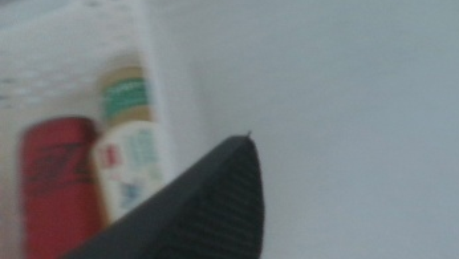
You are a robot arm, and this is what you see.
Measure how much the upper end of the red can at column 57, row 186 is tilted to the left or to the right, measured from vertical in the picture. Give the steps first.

Ends: upper column 53, row 118; lower column 63, row 257
Result: Left by 4 degrees.

